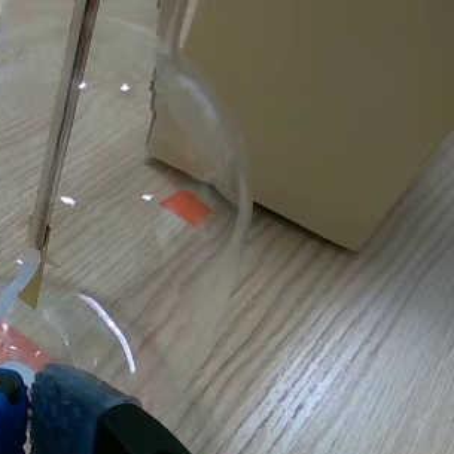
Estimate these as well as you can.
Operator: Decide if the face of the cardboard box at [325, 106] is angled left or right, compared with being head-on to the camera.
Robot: Left
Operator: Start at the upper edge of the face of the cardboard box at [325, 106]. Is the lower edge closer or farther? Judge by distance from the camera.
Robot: Farther
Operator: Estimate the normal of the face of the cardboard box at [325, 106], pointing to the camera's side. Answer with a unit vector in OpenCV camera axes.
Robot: [-0.41, 0.41, -0.82]
